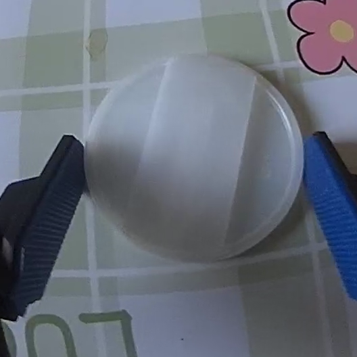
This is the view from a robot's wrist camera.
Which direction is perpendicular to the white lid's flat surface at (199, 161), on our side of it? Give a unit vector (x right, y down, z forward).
(-0.06, -0.16, -0.98)
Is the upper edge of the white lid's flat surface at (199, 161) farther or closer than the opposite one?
Farther.
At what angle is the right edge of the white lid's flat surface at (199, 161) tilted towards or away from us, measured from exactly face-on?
Towards by 1 deg.
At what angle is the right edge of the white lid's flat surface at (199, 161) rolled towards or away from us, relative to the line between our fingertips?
Towards by 1 deg.
